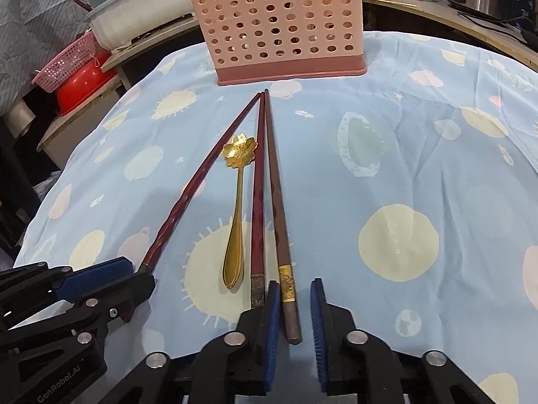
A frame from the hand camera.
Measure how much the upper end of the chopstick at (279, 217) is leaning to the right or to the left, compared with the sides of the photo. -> to the left by 7 degrees
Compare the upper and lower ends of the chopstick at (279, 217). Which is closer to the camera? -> the lower end
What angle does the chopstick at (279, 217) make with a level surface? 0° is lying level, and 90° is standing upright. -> 0 degrees
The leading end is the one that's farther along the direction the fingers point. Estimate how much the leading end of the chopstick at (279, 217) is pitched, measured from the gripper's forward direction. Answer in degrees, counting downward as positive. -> -41
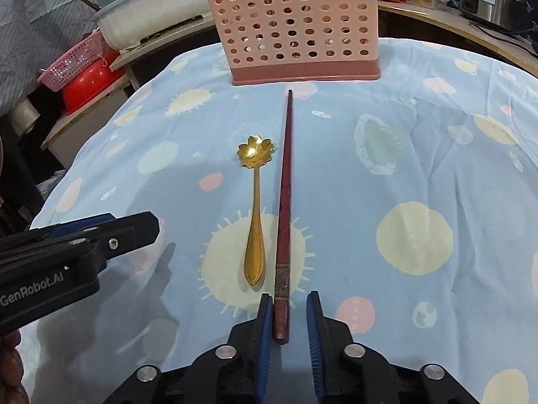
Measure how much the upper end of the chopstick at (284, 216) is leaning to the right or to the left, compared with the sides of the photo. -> to the right by 2 degrees
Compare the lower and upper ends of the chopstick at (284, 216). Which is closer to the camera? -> the lower end
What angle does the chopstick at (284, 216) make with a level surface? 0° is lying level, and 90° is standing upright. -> 0 degrees
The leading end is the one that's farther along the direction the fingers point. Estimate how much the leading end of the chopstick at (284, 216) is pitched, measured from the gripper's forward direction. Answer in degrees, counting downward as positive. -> -43
